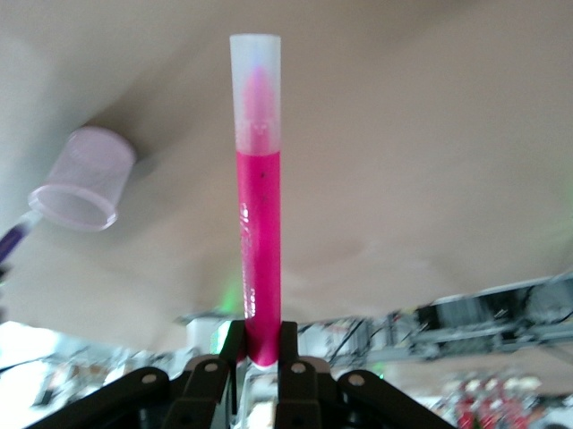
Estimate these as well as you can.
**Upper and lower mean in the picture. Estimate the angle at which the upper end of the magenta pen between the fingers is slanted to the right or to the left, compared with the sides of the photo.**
2 deg to the left

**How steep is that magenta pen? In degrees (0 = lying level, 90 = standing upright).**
31 deg

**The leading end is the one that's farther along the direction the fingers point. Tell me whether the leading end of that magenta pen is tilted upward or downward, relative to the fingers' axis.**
downward

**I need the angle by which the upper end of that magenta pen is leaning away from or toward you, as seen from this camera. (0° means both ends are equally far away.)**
28 deg toward me

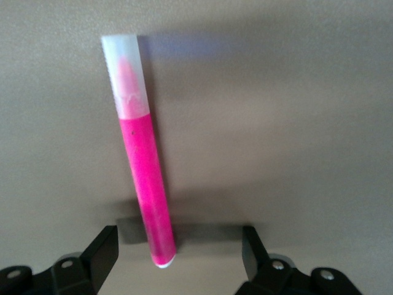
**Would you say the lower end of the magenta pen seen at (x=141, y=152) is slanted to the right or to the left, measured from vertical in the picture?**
to the right

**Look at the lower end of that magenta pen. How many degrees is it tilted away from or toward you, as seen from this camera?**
23 deg away from me

